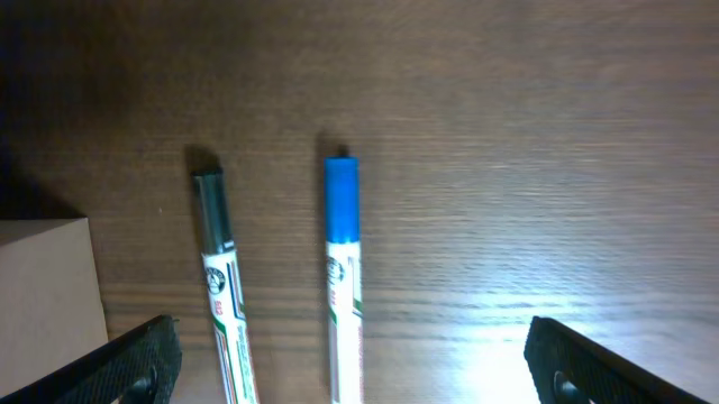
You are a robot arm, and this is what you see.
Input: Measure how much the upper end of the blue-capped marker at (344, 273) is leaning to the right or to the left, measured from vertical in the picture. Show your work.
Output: Ends: upper (342, 157); lower (347, 403)
Result: 1° to the left
